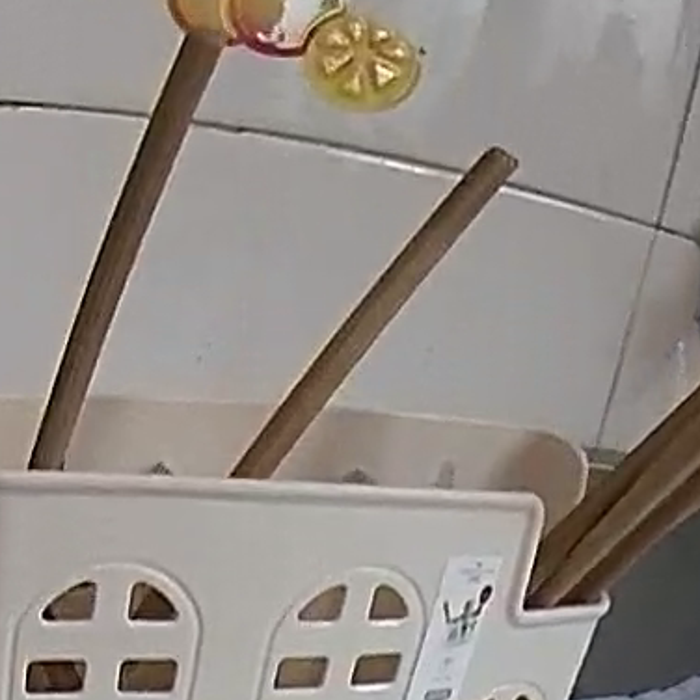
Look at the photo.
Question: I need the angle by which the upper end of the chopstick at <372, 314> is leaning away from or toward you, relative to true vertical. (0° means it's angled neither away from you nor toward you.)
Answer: Away from me by 7°.

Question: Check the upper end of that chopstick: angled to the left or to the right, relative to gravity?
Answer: To the right.

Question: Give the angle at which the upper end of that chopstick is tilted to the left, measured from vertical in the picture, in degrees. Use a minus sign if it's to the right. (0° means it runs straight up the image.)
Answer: -39

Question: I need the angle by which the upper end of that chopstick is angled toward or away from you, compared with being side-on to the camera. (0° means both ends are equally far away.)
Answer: 0°.

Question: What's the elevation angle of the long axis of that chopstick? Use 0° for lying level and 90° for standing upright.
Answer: 64°.

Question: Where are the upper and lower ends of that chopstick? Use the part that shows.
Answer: <507, 151> and <243, 482>

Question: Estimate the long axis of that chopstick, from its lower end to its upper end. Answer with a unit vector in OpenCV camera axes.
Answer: (0.60, -0.80, -0.04)

